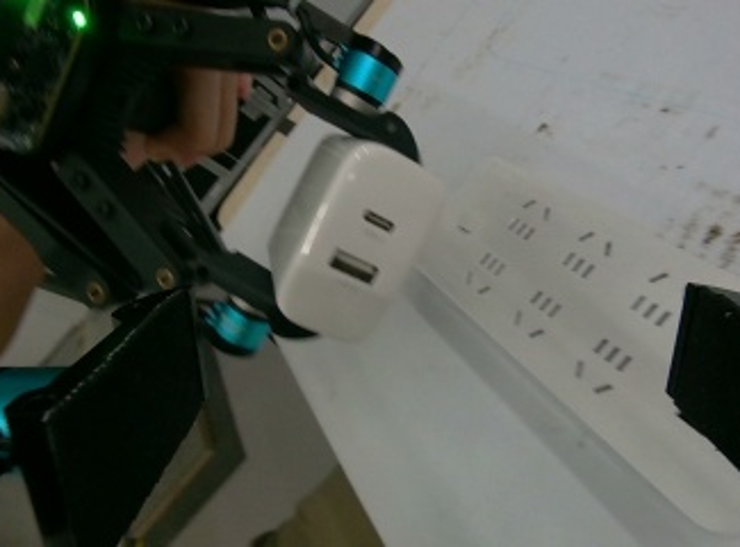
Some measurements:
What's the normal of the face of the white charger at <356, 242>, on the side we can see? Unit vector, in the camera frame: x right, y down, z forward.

(0.22, 0.27, -0.94)

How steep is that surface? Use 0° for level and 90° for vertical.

68°

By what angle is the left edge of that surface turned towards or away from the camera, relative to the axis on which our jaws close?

Towards the camera by 14°

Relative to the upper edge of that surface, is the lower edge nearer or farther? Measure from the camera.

Farther

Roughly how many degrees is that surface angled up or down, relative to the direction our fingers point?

Up by 2°

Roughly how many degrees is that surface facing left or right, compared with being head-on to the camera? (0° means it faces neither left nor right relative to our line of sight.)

Right by 11°

